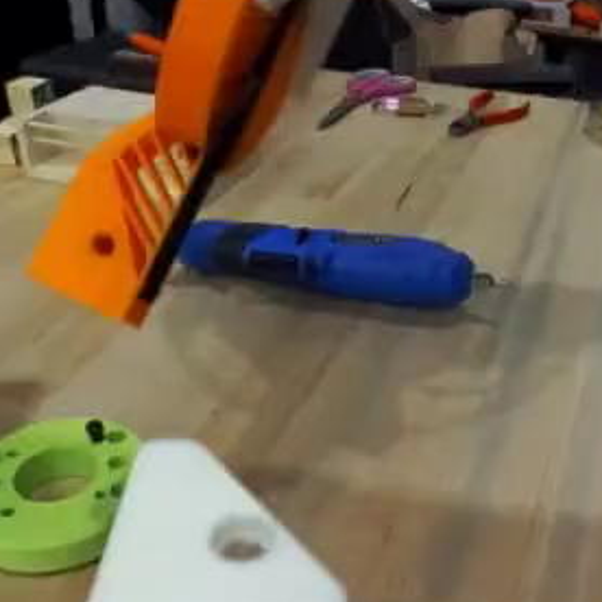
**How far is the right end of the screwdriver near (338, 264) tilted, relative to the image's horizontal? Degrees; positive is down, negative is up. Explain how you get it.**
Ends: right (495, 285); left (181, 242)
Result: 8

